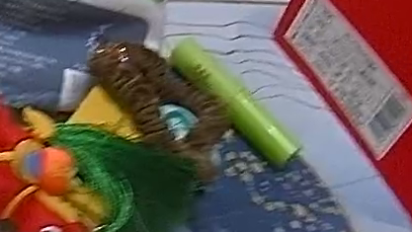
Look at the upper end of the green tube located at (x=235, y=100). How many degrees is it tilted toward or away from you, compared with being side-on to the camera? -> 14° away from me
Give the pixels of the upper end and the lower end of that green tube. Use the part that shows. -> (x=178, y=43) and (x=291, y=159)
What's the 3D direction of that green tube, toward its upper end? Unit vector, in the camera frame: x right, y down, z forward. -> [-0.68, -0.69, 0.25]
